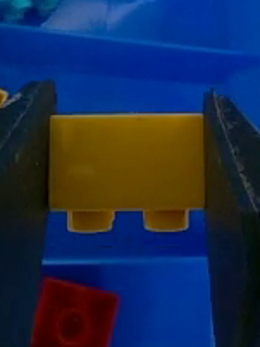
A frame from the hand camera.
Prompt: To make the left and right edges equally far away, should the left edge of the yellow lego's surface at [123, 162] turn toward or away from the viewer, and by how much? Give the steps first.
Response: Normal (right, down, forward): [-0.03, 0.10, -0.99]
Result: turn it toward the viewer by 2 degrees

